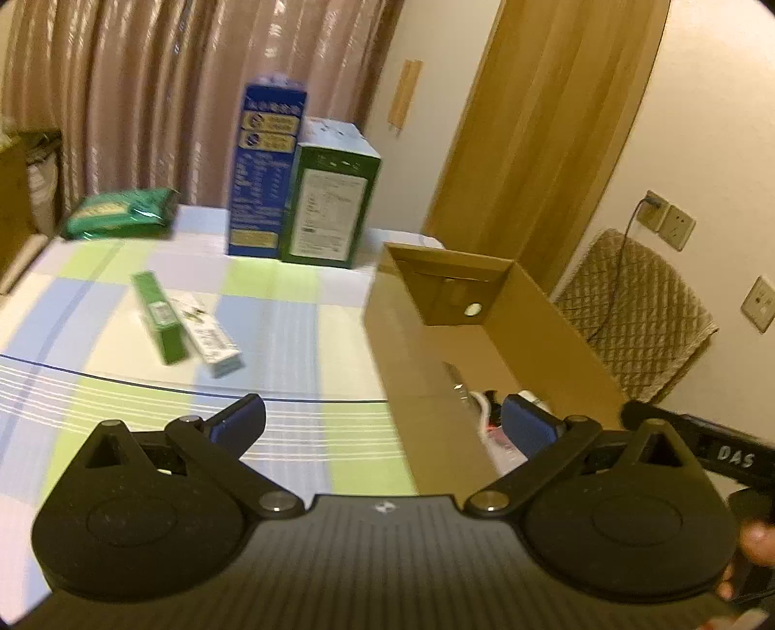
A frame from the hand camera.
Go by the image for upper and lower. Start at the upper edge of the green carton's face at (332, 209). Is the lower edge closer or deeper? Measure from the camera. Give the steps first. Normal (right, down, forward): (0.22, 0.64, -0.73)
Result: deeper
